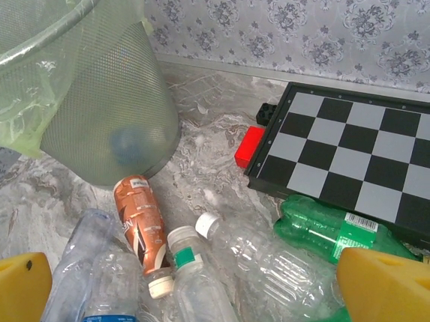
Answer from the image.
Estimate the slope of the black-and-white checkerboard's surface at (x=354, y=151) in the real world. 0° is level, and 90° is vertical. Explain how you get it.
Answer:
Normal (right, down, forward): [-0.22, -0.52, -0.82]
Up: [-0.22, -0.53, -0.82]
Result: 0°
